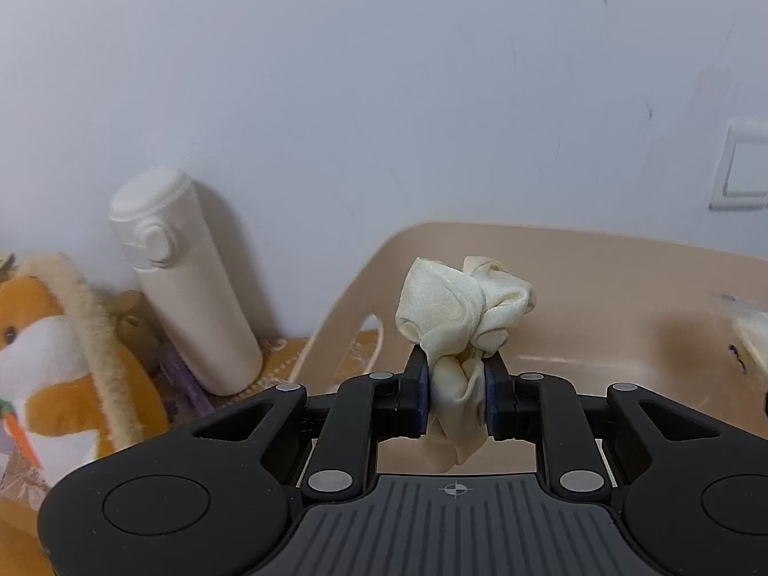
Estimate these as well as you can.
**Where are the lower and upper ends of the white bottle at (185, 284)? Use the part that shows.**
(239, 391) and (144, 172)

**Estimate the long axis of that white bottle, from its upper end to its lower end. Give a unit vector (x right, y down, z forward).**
x=0.11, y=0.77, z=0.63

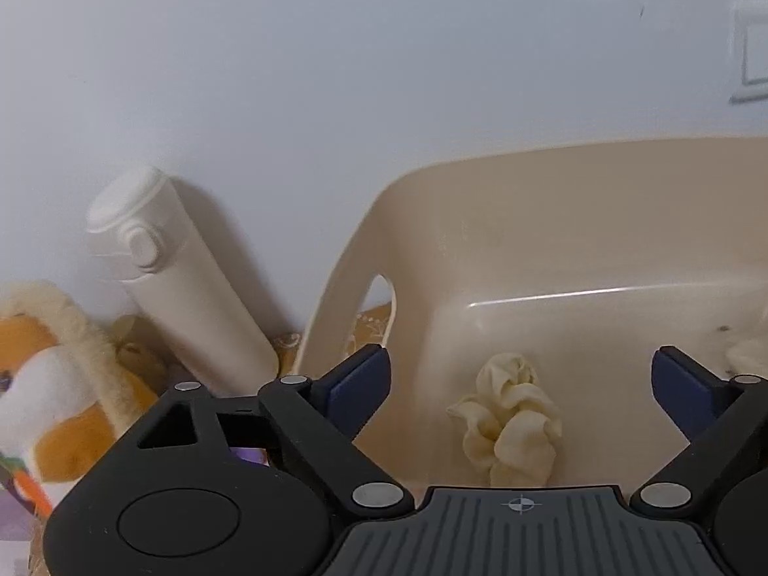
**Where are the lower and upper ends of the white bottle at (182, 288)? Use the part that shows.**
(260, 389) and (115, 179)

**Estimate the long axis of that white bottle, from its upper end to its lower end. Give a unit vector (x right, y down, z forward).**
x=0.32, y=0.70, z=0.64

